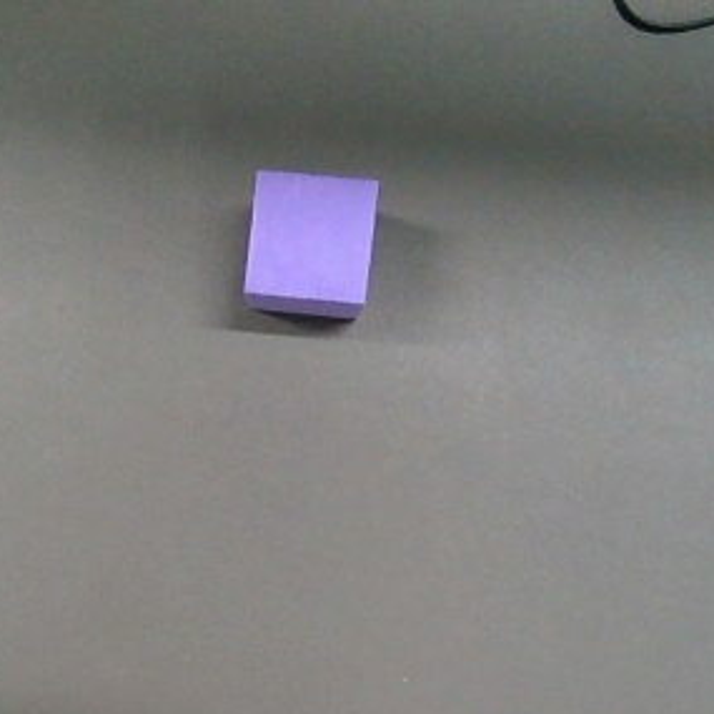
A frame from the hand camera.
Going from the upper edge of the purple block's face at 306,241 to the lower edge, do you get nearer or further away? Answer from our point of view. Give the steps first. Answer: Normal (right, down, forward): [0.04, -0.13, -0.99]
Result: Nearer.
